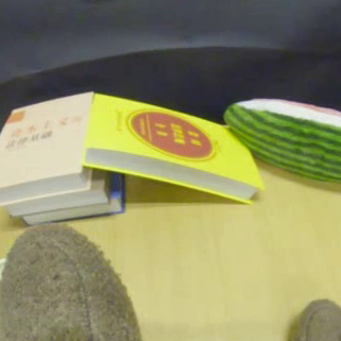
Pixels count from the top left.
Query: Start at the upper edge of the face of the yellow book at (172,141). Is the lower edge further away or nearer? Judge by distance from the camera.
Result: nearer
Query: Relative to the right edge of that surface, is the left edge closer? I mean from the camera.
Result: yes
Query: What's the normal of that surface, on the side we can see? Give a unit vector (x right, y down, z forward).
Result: (0.38, -0.73, -0.57)
